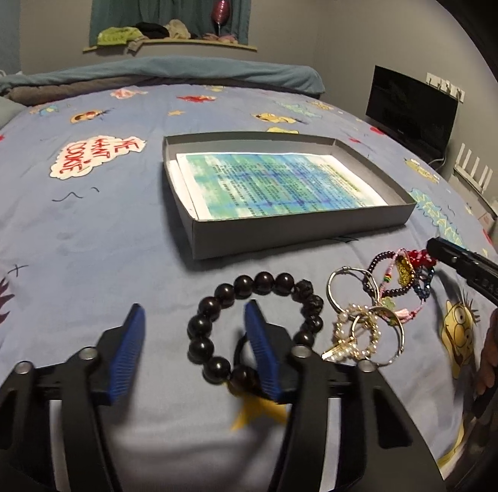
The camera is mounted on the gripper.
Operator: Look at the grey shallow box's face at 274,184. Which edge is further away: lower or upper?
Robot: the upper edge
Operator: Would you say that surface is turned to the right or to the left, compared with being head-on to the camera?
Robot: to the right
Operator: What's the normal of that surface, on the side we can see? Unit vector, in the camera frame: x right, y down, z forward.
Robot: x=0.17, y=-0.69, z=-0.70
